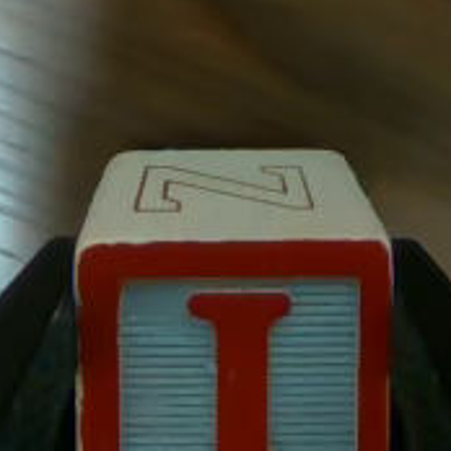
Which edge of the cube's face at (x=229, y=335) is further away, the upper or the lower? The lower edge.
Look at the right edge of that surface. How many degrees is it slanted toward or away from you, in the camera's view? Away from me by 3 deg.
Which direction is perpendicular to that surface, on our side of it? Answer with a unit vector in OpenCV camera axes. (0.05, 0.34, -0.94)
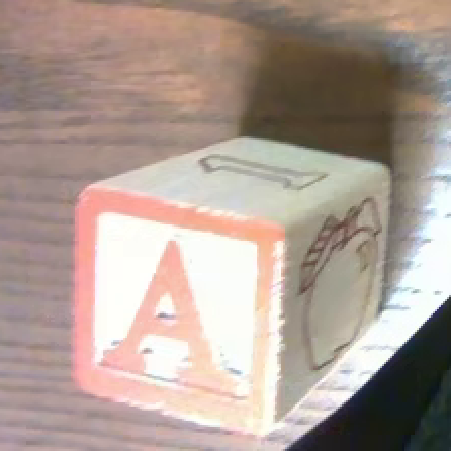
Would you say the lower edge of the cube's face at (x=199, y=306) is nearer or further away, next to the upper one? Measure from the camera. Further away.
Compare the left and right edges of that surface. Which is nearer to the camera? The right edge.
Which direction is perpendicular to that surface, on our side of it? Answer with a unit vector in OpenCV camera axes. (-0.59, 0.30, -0.75)
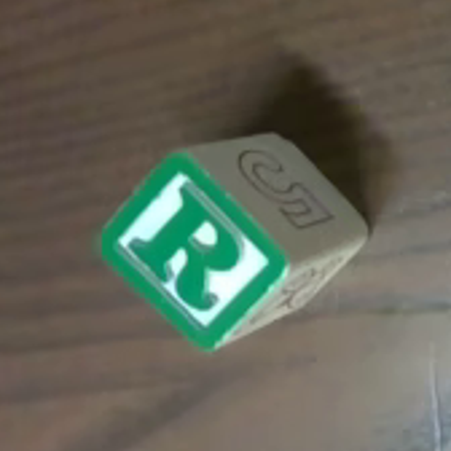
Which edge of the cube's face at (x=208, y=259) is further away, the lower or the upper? The lower edge.
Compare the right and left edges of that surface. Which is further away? The left edge.
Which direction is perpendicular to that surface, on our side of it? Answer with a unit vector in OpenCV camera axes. (-0.58, 0.21, -0.79)
